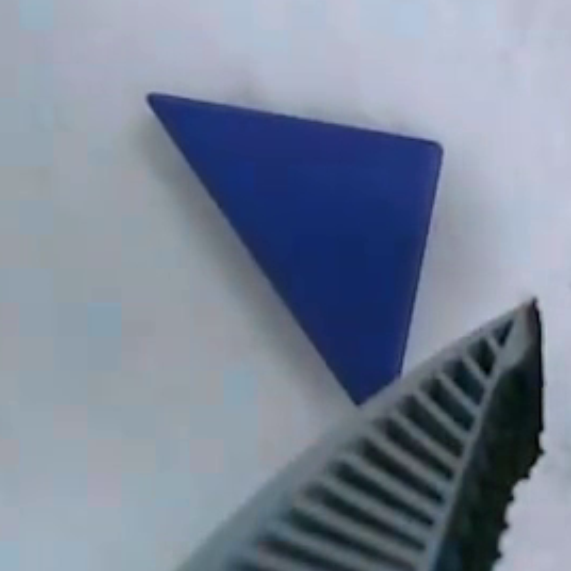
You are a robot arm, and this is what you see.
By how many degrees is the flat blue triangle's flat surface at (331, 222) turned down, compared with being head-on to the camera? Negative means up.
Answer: 0
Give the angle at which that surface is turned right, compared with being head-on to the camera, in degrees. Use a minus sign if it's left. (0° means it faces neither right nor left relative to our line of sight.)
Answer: -13
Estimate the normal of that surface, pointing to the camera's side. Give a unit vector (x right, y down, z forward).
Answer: [-0.27, 0.07, -0.96]
